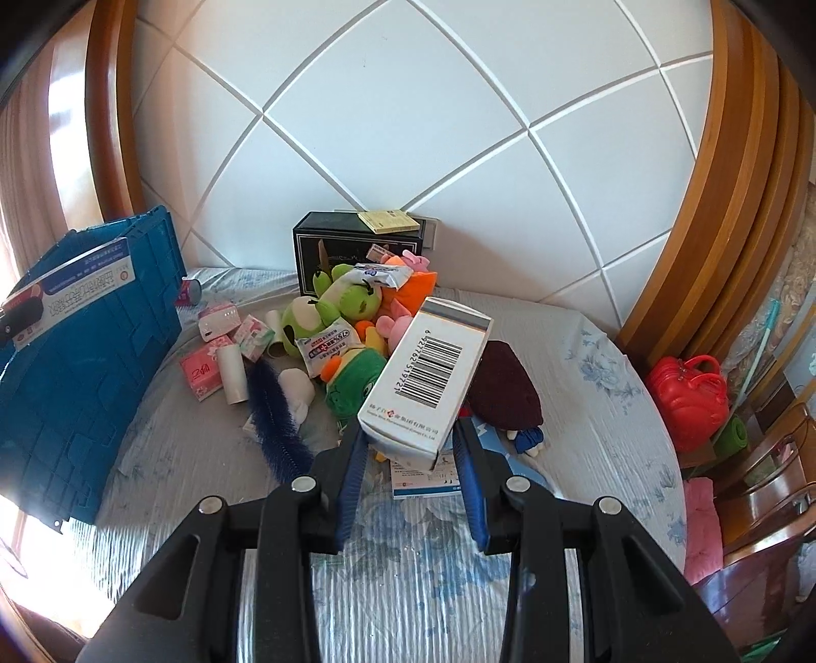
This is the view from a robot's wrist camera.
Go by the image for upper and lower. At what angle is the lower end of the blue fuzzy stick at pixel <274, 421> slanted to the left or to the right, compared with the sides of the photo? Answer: right by 18 degrees
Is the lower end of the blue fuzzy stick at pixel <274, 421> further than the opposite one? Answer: nope
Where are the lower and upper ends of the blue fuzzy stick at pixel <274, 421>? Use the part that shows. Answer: <295, 480> and <256, 360>
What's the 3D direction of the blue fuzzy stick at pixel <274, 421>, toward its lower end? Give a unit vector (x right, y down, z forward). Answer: x=0.52, y=0.43, z=-0.74
